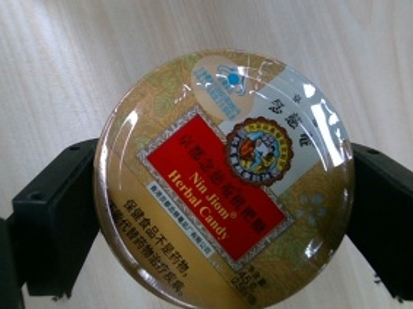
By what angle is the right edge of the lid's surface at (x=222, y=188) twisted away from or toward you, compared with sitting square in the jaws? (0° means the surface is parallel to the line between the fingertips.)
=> 0°
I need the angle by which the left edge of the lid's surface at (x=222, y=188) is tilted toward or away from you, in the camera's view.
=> 7° toward
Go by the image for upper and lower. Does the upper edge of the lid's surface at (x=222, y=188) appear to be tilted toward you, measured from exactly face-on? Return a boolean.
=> true
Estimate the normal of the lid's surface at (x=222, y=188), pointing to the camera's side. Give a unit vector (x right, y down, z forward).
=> [0.07, 0.09, -0.99]
